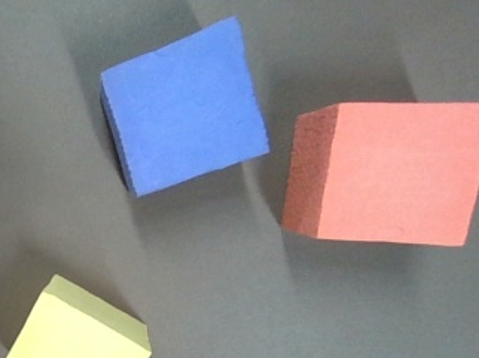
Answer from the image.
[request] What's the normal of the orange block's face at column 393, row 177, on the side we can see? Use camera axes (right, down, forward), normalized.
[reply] x=0.18, y=0.00, z=-0.98
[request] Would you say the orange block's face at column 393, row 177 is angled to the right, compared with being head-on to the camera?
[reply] yes
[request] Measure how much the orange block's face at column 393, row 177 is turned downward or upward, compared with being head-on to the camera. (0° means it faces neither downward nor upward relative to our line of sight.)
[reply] downward by 1 deg
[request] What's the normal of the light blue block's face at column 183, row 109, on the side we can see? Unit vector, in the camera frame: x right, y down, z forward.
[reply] x=0.19, y=0.01, z=-0.98
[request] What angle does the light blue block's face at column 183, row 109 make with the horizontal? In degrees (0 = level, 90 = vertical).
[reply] 0 deg
